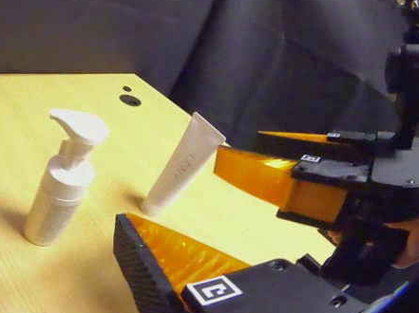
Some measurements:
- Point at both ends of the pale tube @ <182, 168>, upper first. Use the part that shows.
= <214, 121> and <147, 214>
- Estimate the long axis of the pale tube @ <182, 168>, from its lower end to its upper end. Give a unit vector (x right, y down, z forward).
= (0.47, -0.73, -0.50)
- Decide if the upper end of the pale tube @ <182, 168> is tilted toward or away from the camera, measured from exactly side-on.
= Toward.
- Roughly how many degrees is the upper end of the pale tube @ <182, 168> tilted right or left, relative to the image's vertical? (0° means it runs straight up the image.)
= Right by 36 degrees.
